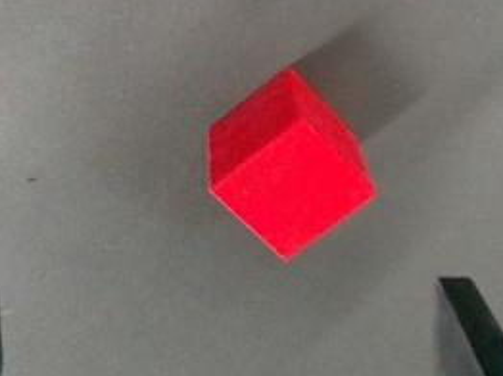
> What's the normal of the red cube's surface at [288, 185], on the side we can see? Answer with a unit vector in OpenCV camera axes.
[0.06, 0.55, -0.83]
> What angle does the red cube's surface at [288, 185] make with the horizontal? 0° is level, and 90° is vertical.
0 degrees.
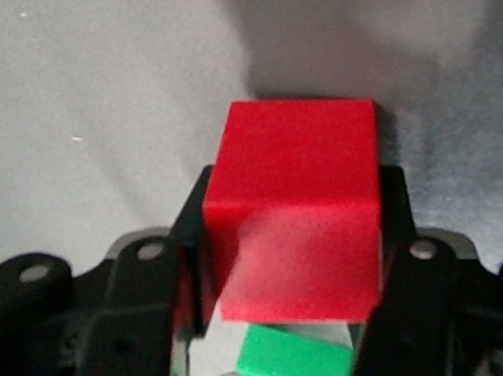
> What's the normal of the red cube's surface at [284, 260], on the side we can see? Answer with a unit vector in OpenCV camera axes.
[-0.15, 0.61, -0.78]
